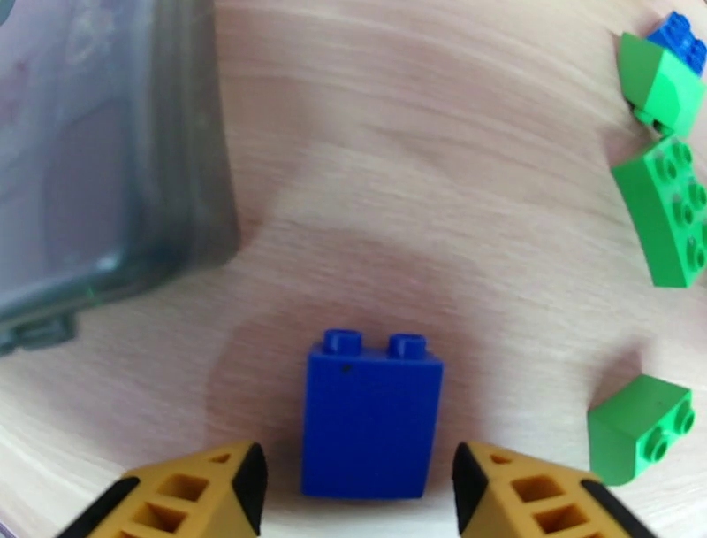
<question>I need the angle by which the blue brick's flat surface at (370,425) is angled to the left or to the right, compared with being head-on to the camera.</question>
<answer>Right by 4°</answer>
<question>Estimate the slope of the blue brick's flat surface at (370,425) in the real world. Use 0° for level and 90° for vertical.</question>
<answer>2°</answer>
